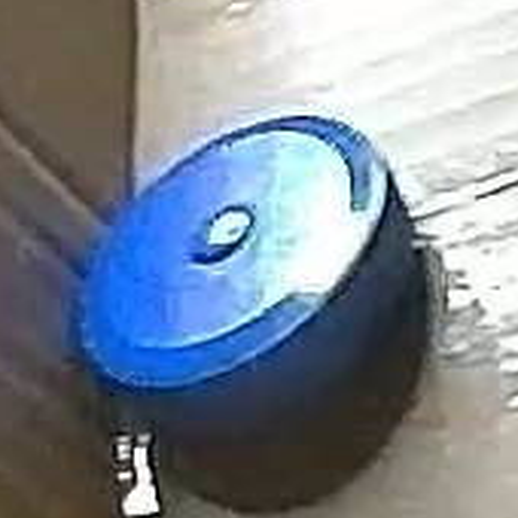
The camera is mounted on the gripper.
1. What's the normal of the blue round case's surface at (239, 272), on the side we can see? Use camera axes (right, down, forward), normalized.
[-0.47, -0.54, -0.70]
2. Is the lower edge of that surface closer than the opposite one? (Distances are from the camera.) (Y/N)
Y
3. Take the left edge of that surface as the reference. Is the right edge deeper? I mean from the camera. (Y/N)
N
